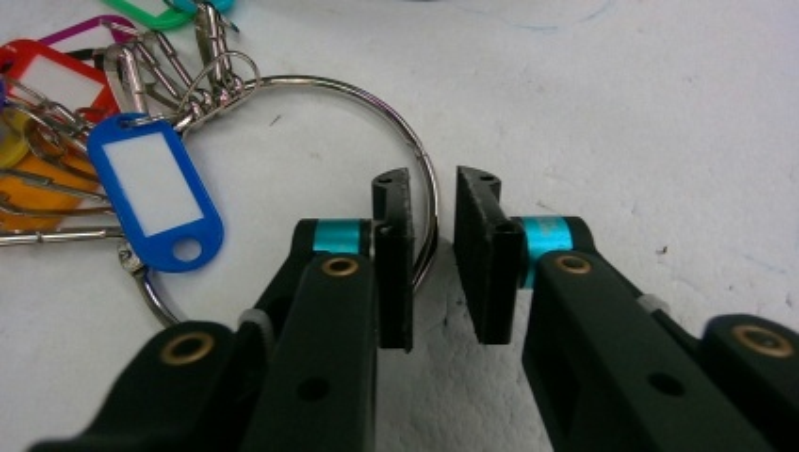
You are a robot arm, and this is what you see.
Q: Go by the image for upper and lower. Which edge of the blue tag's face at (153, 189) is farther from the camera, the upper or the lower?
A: Upper.
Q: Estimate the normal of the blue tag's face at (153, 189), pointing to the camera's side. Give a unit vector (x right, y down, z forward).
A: (0.44, -0.37, -0.82)
